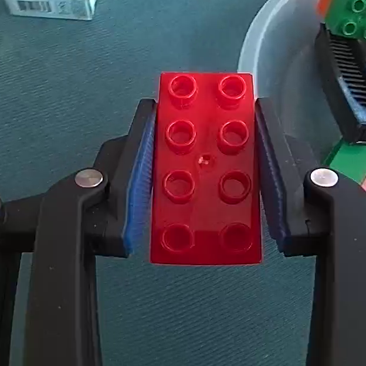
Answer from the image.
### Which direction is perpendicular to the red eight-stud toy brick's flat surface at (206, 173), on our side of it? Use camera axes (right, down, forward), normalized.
[-0.02, -0.14, -0.99]

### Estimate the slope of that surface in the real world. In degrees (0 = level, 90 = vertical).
11 degrees.

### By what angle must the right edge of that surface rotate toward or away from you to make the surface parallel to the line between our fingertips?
Turn it 1 degree toward me.

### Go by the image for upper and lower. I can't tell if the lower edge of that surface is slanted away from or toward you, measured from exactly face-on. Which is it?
Toward me.

